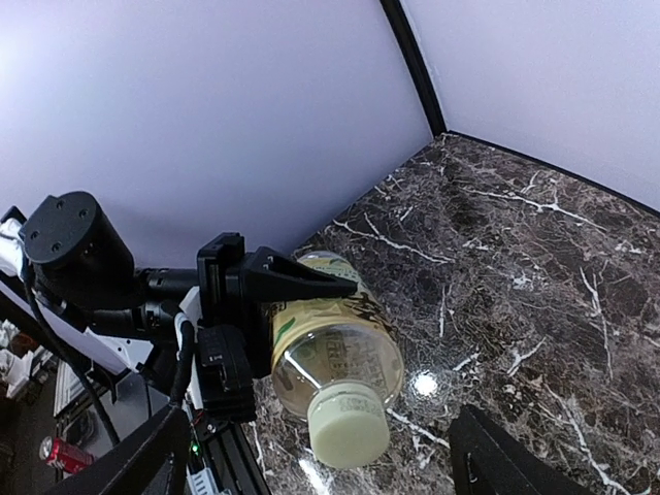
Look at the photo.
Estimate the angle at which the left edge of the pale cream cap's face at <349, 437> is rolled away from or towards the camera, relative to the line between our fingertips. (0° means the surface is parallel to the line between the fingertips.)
4° towards the camera.
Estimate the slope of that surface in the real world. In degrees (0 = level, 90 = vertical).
55°.
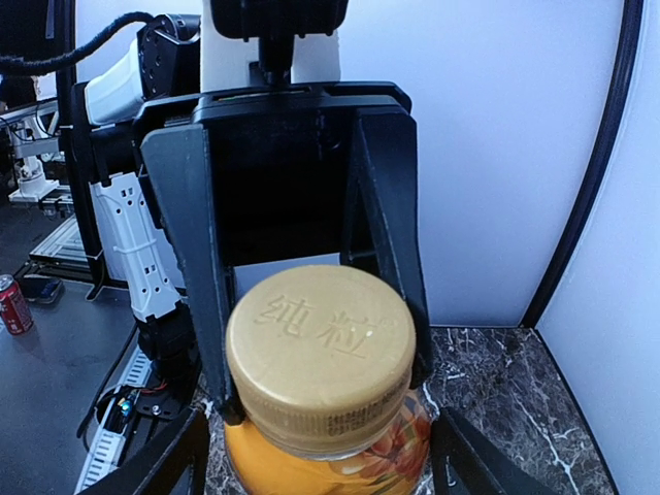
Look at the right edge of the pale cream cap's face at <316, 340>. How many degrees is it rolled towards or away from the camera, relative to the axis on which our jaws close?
1° towards the camera.
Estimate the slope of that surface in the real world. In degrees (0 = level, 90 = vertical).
11°.
